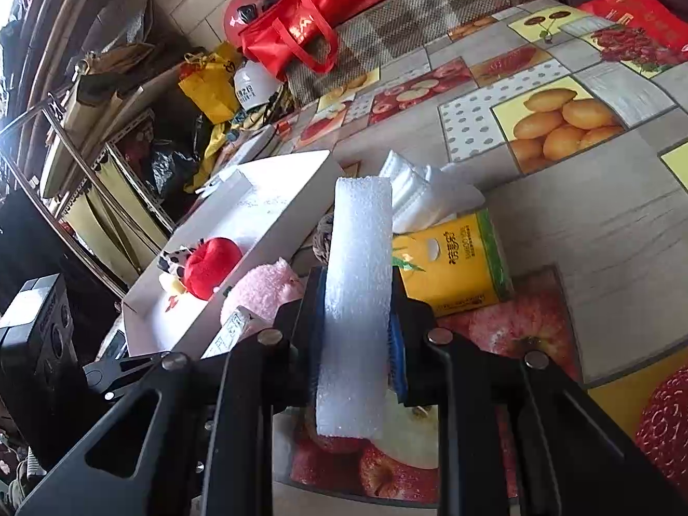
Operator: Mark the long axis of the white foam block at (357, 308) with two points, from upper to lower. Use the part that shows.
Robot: (371, 176) and (342, 438)
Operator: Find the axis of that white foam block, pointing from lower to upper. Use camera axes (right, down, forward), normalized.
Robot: [0.12, -0.96, 0.26]
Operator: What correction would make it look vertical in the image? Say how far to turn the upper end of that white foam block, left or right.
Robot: Turn it left by 6°
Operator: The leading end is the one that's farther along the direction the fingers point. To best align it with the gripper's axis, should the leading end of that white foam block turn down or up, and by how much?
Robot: Turn it down by 48°
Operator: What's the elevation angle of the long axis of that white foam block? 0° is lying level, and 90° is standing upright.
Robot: 20°
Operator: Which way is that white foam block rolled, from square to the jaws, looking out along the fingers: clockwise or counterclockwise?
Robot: Clockwise
